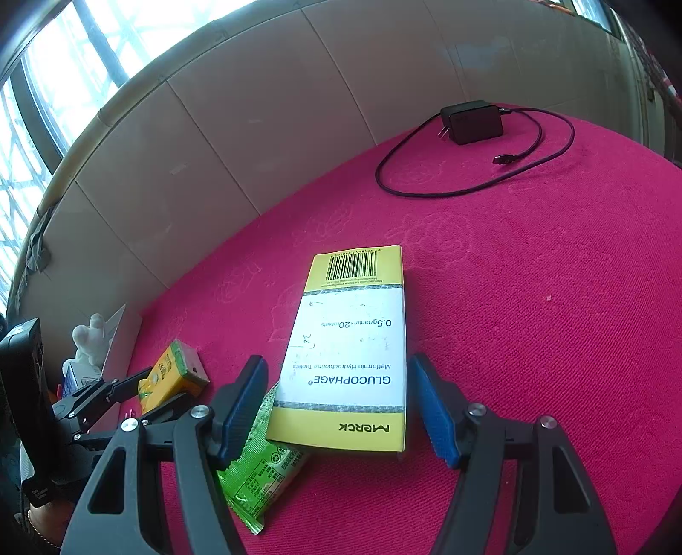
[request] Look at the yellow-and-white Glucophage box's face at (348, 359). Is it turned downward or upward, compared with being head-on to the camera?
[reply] Up
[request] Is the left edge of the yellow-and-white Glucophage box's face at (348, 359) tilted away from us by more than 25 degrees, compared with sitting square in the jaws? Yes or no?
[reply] No
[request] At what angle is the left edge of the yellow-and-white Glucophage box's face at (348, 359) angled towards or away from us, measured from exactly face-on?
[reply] 14 degrees away
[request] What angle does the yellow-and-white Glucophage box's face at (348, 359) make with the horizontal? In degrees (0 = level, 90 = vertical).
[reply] 11 degrees
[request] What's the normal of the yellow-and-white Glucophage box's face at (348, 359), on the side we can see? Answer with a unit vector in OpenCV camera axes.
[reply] x=-0.24, y=-0.71, z=-0.67
